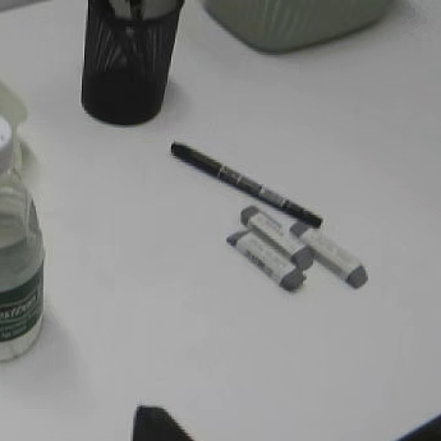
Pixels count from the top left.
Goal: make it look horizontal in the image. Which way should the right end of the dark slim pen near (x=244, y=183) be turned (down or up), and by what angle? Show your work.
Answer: Ends: right (x=321, y=223); left (x=171, y=145)
Result: Turn it up by 27 deg
